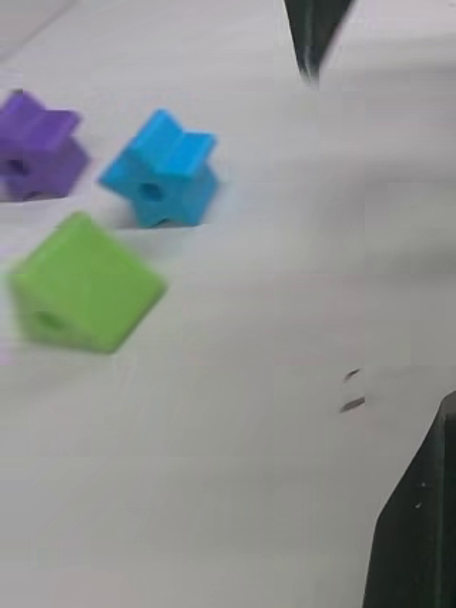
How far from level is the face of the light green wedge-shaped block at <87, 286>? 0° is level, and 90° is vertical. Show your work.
Normal (right, down, forward): (0.51, -0.14, -0.85)
Up: (-0.32, -0.71, -0.63)
Result: 62°
